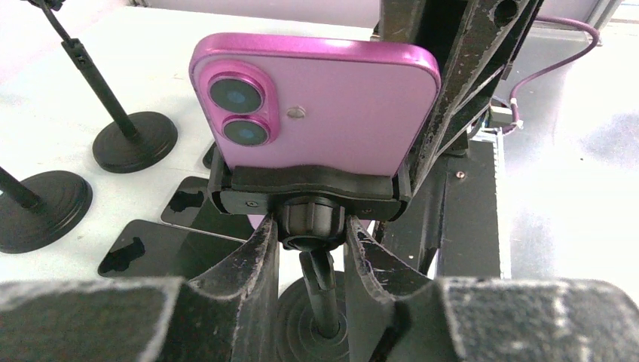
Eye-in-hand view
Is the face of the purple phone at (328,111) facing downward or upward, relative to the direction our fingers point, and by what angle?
Downward by 7°
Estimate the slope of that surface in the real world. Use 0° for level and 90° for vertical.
83°
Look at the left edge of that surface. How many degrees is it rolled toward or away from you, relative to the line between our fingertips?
Away from me by 2°
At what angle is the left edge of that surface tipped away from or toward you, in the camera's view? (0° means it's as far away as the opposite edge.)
Away from me by 1°
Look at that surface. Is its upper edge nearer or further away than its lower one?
Nearer
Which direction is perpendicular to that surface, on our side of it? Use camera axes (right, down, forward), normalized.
(-0.03, 0.84, -0.54)
